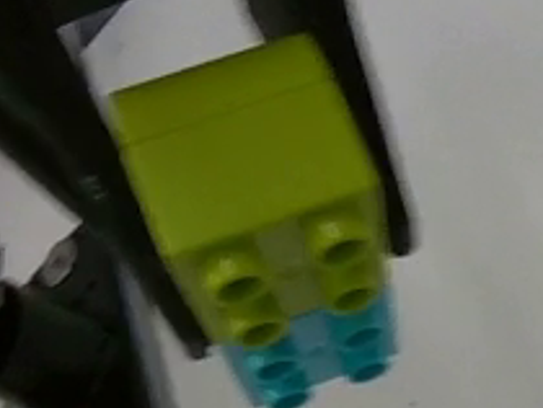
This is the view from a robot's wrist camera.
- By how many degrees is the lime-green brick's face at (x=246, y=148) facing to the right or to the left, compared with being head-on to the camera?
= 15° to the left
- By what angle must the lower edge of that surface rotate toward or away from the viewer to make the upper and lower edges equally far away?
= Turn it 38° away from the viewer
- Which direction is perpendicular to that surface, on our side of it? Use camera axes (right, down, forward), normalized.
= x=-0.19, y=-0.56, z=-0.80
